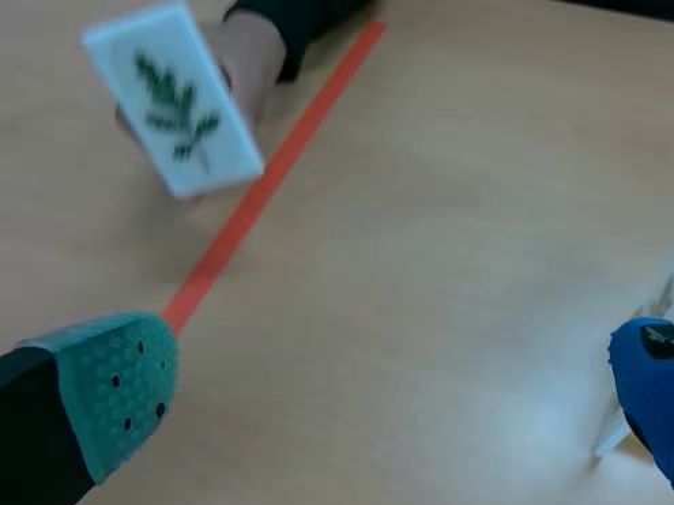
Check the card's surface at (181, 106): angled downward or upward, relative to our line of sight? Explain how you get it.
Normal (right, down, forward): (-0.06, 0.52, -0.85)
Result: downward
